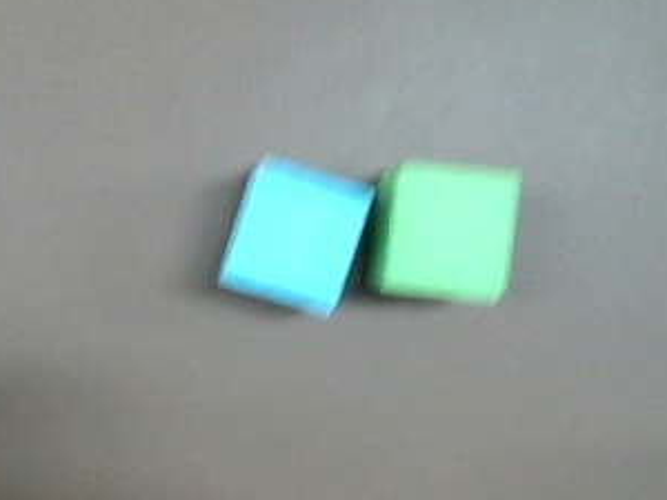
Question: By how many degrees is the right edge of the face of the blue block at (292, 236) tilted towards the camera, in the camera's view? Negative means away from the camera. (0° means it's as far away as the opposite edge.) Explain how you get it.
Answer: Normal (right, down, forward): x=0.14, y=0.00, z=-0.99
Result: -5

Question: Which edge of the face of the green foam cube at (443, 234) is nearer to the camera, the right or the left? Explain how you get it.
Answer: Normal (right, down, forward): x=0.11, y=0.01, z=-0.99
Result: The left edge.

